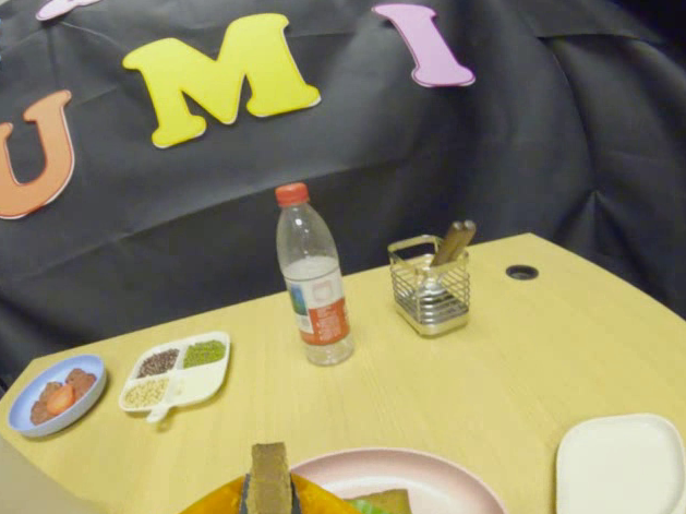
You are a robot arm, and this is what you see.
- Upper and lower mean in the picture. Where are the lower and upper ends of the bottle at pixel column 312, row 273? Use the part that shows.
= column 331, row 364 and column 291, row 183
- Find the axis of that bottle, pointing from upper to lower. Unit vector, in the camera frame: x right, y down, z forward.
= x=0.15, y=0.96, z=0.23
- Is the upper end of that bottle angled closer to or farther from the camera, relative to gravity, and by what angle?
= Farther from the camera by 8°
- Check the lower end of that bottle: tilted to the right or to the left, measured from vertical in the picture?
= To the right
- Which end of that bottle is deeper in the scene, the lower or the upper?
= The lower end
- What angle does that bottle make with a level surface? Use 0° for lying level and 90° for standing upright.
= 82°
